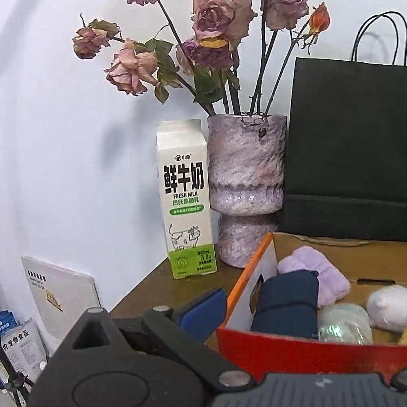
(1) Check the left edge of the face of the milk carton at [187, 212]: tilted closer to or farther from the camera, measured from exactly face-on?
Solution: Closer.
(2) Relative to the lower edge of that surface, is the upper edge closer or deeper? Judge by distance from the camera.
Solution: Closer.
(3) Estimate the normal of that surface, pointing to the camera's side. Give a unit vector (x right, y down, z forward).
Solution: x=0.19, y=0.23, z=-0.95
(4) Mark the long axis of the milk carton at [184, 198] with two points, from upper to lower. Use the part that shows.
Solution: [181, 120] and [193, 276]
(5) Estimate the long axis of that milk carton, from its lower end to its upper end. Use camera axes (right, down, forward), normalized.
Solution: x=-0.07, y=-0.97, z=-0.23
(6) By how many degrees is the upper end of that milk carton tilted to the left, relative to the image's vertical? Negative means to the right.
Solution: 5
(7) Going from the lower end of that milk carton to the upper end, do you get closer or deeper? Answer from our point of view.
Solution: Closer.
